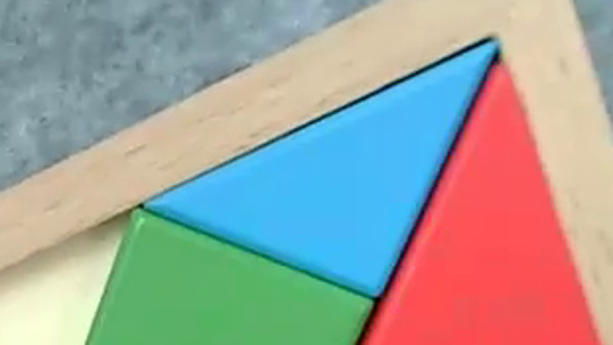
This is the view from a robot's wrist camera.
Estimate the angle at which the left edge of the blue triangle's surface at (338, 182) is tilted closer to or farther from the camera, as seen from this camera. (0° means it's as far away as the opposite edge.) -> Closer to the camera by 5°
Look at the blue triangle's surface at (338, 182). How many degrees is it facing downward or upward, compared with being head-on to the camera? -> Downward by 2°
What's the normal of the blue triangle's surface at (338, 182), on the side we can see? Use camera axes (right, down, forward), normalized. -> x=0.05, y=0.03, z=-1.00
